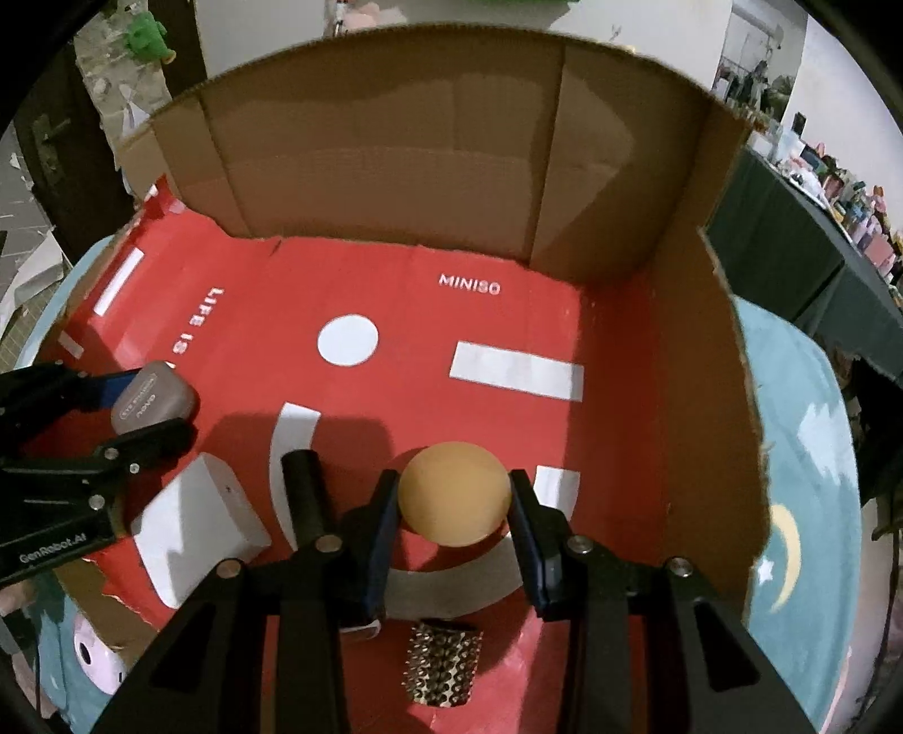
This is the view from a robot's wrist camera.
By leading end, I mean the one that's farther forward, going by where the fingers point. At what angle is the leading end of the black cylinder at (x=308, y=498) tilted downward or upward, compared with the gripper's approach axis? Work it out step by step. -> Ends: upper (x=299, y=449); lower (x=318, y=547)
Axis, lower to upper (right, down, forward): (-0.32, -0.79, 0.53)
Fingers: (0.00, -0.19, 0.98)
Result: upward by 45 degrees
